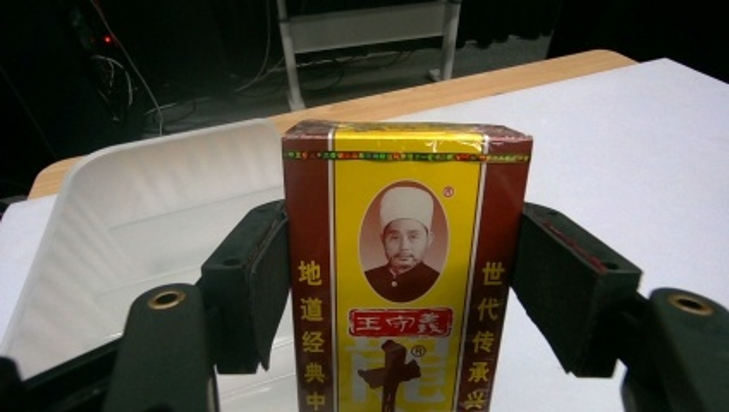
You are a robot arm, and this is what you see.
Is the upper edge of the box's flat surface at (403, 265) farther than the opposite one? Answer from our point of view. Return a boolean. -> False
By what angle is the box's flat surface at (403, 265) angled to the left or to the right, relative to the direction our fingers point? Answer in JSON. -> {"direction": "right", "degrees": 1}
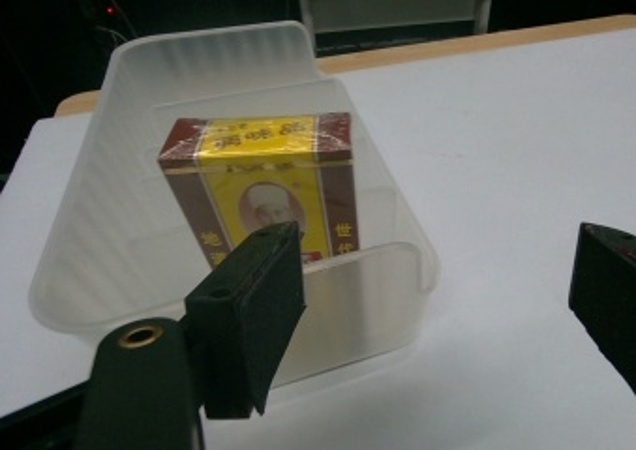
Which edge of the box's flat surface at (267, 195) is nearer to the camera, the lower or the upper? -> The upper edge
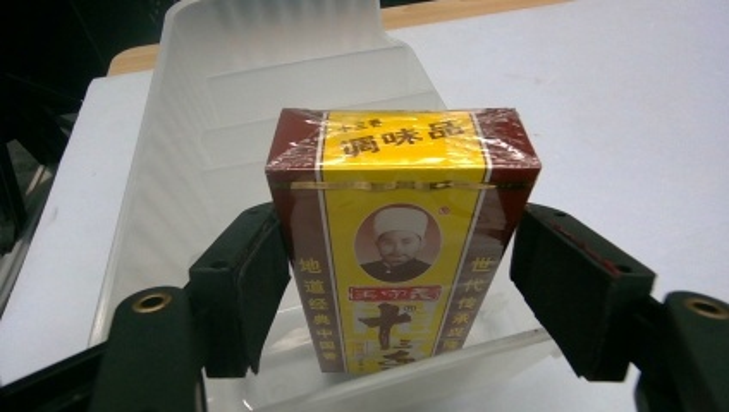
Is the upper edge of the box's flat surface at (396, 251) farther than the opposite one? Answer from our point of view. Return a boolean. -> False
